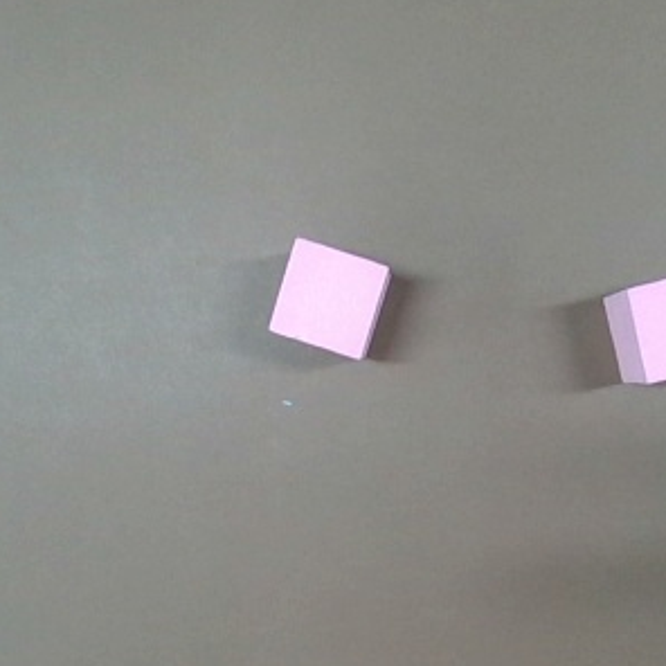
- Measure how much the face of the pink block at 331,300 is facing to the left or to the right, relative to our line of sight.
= 7° left
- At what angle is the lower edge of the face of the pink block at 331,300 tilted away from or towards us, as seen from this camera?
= 4° towards
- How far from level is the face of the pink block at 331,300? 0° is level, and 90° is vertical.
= 2°
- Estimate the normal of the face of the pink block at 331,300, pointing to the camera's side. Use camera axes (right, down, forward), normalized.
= [-0.11, -0.03, -0.99]
